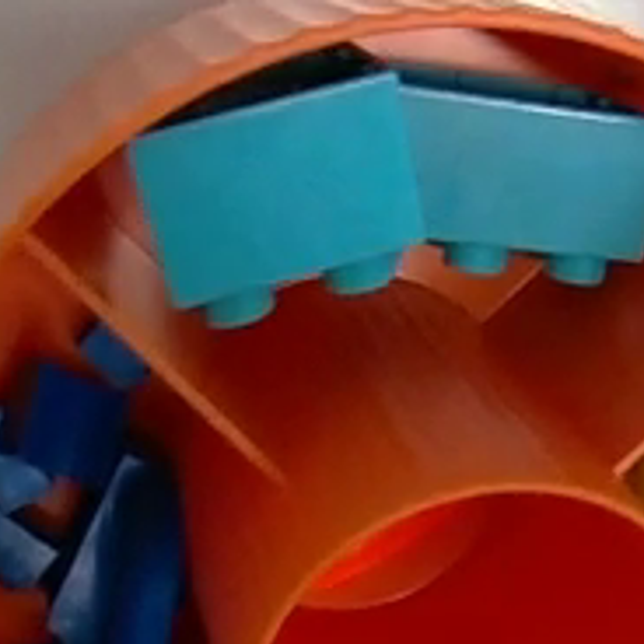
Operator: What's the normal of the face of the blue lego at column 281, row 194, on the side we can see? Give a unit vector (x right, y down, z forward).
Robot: [0.20, 0.26, -0.94]
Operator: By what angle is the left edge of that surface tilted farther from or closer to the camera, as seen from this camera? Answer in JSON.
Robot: {"direction": "closer", "degrees": 10}
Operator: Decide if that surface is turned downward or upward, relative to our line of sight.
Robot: Down.
